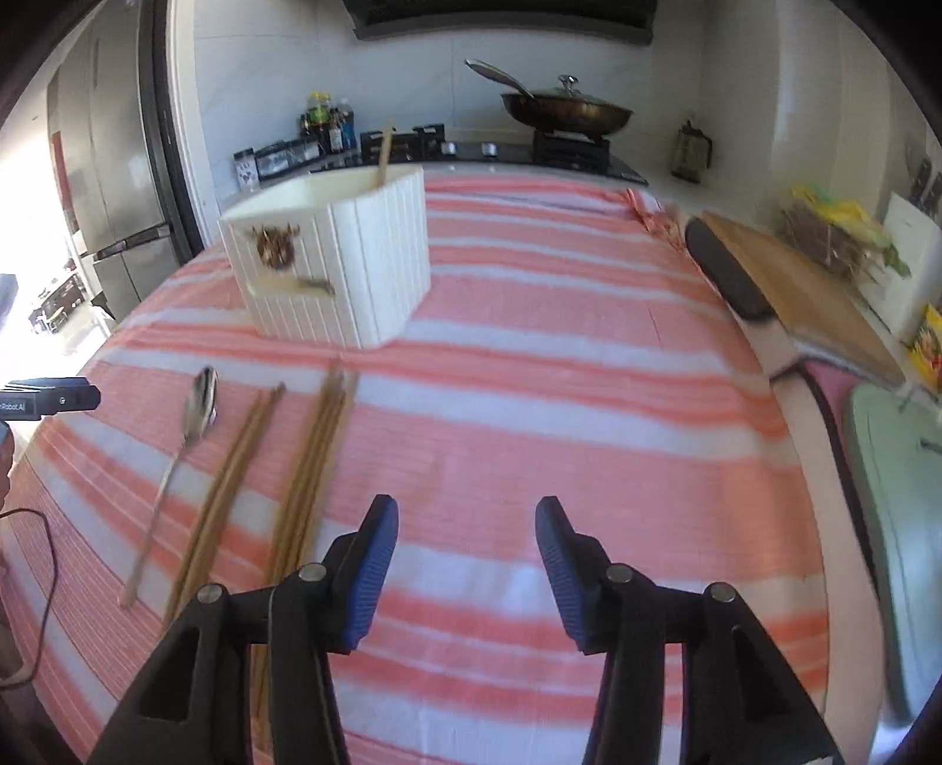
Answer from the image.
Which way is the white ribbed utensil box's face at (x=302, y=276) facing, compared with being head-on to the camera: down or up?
down
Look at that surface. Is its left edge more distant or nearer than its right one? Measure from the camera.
more distant
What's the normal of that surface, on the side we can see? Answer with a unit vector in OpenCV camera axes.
[-0.26, 0.67, -0.69]
